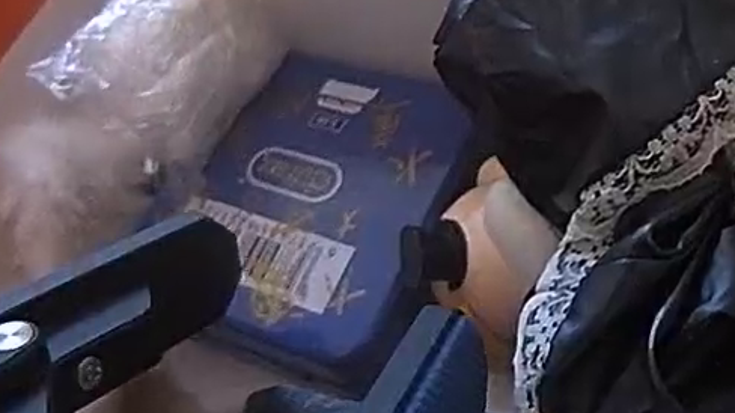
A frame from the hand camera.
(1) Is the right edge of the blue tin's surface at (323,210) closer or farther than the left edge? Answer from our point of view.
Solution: Closer
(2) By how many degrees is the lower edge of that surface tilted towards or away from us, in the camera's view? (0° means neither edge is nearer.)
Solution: Towards by 37 degrees
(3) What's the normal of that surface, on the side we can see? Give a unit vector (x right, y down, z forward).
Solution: (-0.31, -0.56, -0.76)
